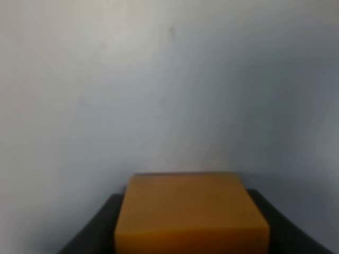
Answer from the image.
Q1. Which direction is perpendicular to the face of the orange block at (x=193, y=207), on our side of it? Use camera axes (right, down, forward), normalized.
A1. x=-0.01, y=-0.94, z=-0.34

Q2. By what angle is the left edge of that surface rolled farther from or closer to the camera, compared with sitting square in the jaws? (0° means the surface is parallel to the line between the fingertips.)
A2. Farther from the camera by 1 degree

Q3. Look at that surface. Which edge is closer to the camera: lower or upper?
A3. The lower edge

